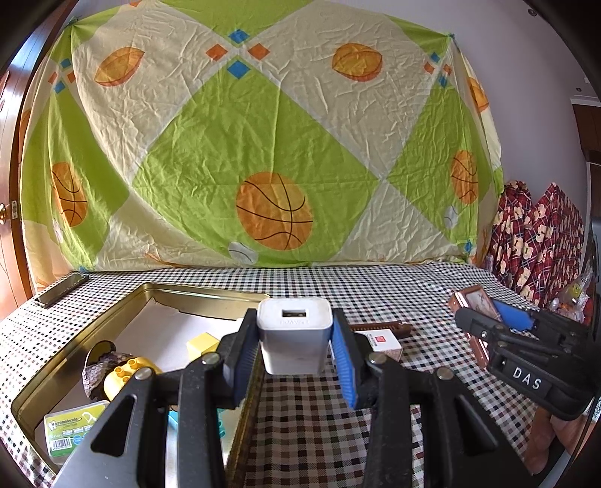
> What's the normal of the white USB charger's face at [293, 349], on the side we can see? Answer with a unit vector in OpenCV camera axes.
(0.03, 0.50, -0.86)
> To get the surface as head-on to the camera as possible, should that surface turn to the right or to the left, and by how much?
Turn it 1° to the left.
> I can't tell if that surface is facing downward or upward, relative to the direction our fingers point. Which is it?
Downward.
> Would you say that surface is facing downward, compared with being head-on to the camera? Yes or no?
Yes.
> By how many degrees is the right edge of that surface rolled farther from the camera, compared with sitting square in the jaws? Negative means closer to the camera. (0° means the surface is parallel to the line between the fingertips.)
0
